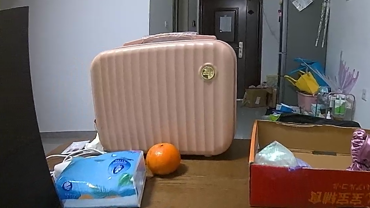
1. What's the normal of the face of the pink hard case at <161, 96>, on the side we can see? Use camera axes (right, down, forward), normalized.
x=-0.22, y=0.20, z=-0.95
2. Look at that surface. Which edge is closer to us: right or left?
The right edge
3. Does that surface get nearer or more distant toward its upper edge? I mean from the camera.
Nearer
